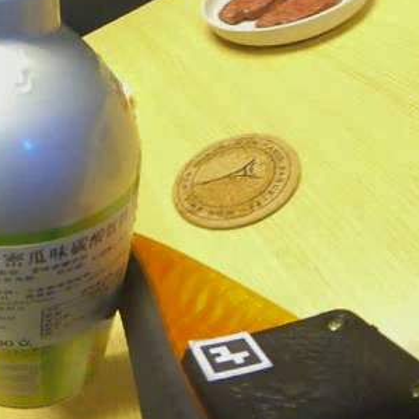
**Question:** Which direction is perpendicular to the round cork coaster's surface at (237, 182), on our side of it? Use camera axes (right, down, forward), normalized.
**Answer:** x=-0.25, y=-0.56, z=-0.79

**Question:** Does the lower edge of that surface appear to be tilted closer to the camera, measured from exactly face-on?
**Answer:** Yes.

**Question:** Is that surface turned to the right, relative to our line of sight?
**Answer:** No.

